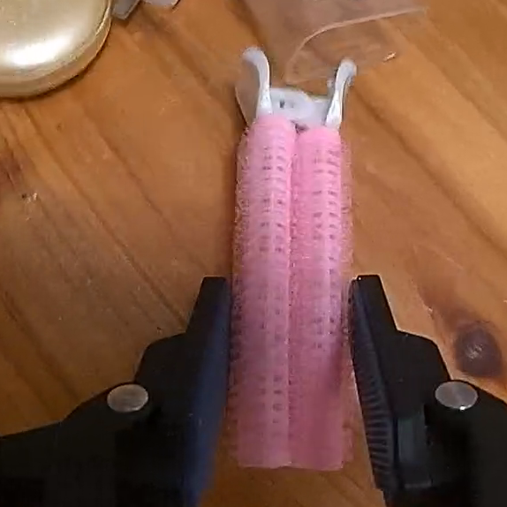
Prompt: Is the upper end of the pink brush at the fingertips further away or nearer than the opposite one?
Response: further away

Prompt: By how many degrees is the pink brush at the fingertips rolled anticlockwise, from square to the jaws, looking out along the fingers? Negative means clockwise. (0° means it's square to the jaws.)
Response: -2

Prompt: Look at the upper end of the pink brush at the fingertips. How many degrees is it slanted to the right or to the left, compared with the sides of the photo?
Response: right by 2°

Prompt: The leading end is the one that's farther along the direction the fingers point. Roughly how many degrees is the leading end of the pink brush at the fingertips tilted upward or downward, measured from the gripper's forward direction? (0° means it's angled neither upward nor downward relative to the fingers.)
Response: up by 47°

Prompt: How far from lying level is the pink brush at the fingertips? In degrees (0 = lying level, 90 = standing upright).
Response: 1°

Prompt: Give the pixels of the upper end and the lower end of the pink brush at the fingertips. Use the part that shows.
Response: column 297, row 49 and column 286, row 469

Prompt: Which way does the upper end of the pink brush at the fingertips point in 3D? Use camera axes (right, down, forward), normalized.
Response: x=0.05, y=-0.95, z=0.30

